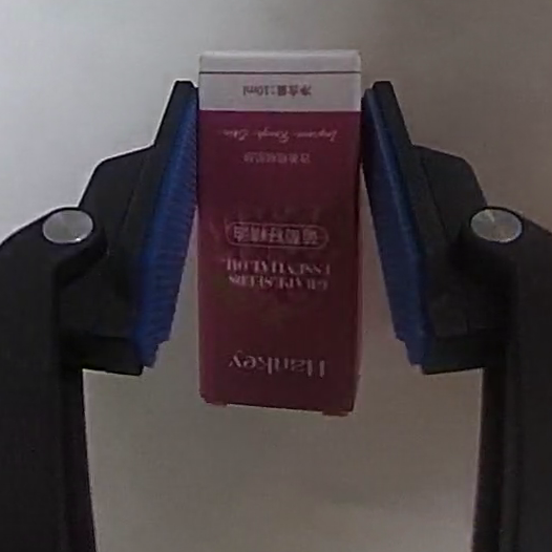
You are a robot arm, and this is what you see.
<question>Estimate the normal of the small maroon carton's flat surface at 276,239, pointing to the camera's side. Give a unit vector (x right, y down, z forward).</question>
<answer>x=-0.19, y=0.22, z=-0.96</answer>
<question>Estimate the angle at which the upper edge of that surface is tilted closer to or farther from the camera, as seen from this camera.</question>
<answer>closer by 10°</answer>
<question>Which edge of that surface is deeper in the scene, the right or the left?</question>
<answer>left</answer>
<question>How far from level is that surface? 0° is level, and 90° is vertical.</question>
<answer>3°</answer>
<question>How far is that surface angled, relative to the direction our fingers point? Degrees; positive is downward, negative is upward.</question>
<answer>-31</answer>
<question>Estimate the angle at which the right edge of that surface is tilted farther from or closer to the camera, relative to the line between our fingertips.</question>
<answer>closer by 11°</answer>
